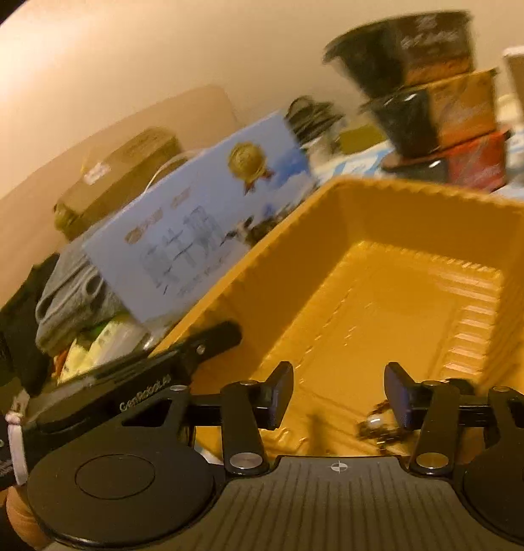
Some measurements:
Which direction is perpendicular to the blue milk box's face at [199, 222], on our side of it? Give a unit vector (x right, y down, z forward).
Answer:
[0.41, 0.15, -0.90]
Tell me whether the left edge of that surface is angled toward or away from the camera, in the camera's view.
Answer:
toward
